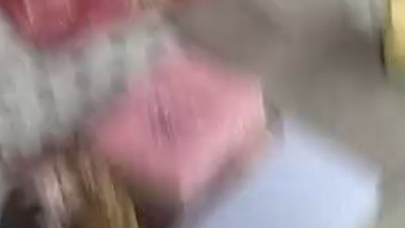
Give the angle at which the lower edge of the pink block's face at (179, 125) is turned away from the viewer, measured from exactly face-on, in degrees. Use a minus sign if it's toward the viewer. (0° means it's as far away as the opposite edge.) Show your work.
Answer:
Normal (right, down, forward): [0.11, -0.70, -0.71]
Result: -44
